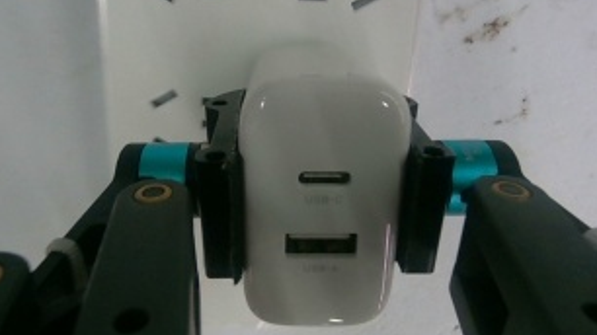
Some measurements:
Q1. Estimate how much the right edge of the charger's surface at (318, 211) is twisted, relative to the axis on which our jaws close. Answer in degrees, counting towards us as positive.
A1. 1

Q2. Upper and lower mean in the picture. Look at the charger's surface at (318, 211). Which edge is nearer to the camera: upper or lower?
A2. Upper

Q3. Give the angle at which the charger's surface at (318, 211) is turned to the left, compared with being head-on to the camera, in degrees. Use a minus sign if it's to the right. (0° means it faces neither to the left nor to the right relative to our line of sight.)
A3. -5

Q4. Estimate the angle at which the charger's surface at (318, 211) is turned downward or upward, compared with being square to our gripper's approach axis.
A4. 0 deg

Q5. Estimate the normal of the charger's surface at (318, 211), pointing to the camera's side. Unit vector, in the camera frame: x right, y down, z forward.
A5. [0.04, 0.35, -0.93]

